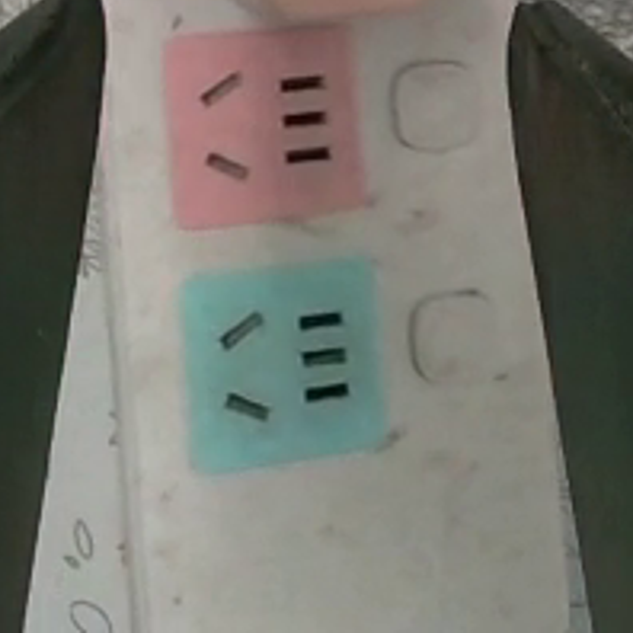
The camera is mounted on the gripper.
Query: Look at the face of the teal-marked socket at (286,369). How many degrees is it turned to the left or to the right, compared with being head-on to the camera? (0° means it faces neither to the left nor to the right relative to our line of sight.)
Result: 9° to the right
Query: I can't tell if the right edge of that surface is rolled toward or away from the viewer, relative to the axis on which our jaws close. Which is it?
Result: away from the viewer
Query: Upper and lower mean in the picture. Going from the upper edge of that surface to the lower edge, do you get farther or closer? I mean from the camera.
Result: farther
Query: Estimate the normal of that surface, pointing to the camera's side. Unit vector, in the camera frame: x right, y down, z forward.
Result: x=0.17, y=0.29, z=-0.94
